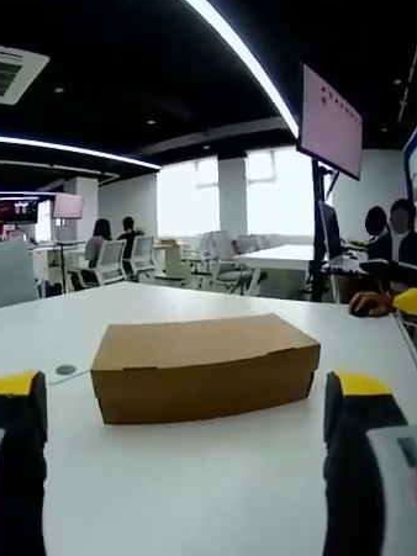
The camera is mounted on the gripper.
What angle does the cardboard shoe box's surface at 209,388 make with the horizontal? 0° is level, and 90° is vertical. 87°.
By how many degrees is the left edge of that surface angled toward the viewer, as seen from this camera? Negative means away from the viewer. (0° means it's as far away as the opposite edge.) 15
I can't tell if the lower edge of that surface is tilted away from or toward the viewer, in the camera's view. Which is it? Away.
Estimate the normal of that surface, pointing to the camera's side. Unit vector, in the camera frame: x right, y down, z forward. [0.21, 0.23, -0.95]
